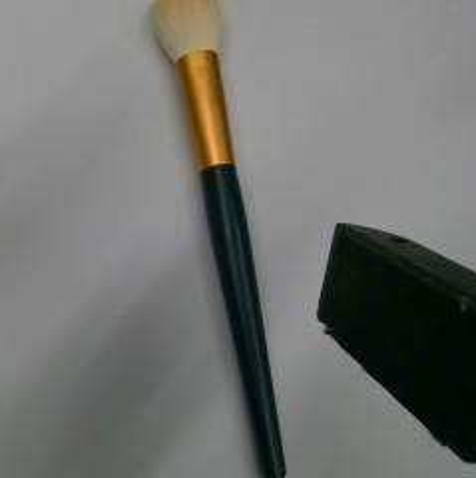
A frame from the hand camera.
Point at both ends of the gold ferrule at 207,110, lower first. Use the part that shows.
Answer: 217,166 and 195,52
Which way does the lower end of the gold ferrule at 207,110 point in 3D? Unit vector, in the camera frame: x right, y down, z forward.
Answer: (0.18, 0.97, -0.19)
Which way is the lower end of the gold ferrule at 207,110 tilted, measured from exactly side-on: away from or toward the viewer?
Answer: toward the viewer
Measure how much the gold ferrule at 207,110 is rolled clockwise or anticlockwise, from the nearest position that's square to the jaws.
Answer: anticlockwise by 7°
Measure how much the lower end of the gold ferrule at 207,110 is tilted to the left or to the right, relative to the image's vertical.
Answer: to the right by 11°
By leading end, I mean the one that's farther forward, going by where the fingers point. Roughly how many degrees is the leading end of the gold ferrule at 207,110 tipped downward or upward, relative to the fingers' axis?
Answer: upward by 59°
